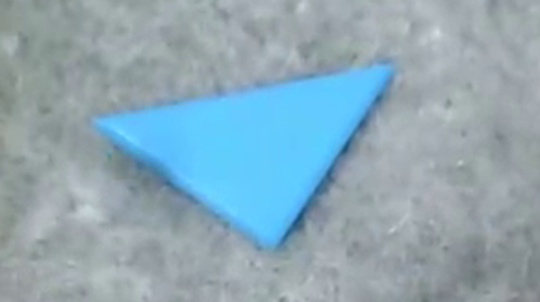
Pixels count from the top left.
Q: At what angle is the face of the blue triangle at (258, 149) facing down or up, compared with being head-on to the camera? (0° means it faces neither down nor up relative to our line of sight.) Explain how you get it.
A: Normal (right, down, forward): [0.05, -0.22, -0.98]
Result: up by 13 degrees
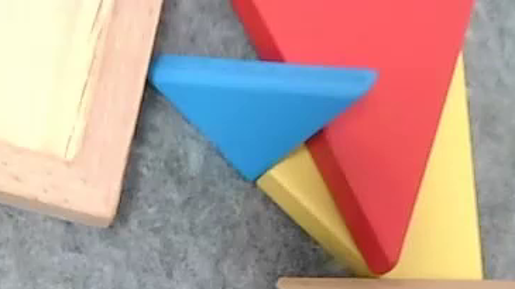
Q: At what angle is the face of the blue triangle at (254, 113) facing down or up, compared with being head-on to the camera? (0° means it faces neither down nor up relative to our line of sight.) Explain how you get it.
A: Normal (right, down, forward): [-0.36, 0.53, -0.77]
Result: down by 32 degrees
